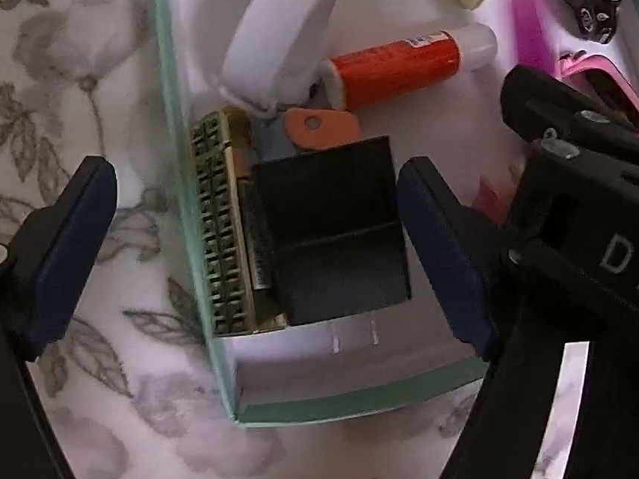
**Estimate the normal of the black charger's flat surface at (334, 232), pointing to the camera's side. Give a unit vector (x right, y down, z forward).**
[0.09, 0.14, -0.99]

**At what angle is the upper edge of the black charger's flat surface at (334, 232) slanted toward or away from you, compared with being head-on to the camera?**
Toward by 7 degrees.

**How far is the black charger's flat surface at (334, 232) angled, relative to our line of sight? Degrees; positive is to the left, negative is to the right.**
-7

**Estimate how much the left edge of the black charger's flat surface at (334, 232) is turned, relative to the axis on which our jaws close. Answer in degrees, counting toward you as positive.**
-4

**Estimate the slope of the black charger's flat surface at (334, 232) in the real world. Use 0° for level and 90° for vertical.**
5 degrees.

